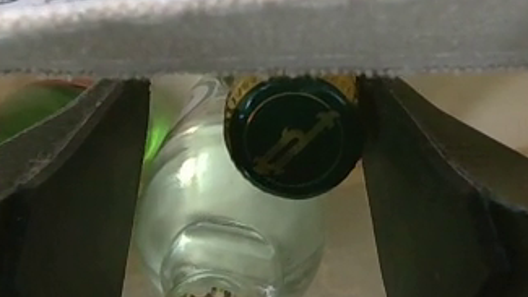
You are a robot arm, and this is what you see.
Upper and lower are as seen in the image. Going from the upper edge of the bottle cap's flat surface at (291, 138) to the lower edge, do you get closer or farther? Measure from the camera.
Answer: Farther.
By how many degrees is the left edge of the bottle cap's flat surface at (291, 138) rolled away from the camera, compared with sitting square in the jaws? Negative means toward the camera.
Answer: 2
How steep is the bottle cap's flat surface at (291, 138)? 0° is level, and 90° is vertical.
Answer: 1 deg.
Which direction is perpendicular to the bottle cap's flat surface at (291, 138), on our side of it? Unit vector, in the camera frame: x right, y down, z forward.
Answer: x=-0.02, y=0.40, z=-0.92
